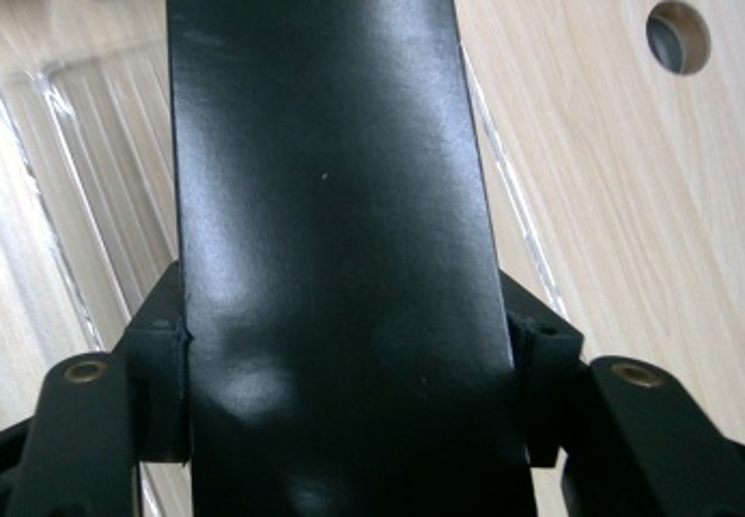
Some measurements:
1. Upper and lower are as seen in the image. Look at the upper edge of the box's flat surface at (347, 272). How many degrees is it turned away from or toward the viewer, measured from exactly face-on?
8 deg away from the viewer
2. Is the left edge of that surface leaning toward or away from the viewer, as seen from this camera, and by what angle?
7 deg toward the viewer
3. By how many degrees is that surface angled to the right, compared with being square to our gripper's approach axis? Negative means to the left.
0
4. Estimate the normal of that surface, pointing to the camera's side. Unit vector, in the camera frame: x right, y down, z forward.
(0.18, -0.16, -0.97)
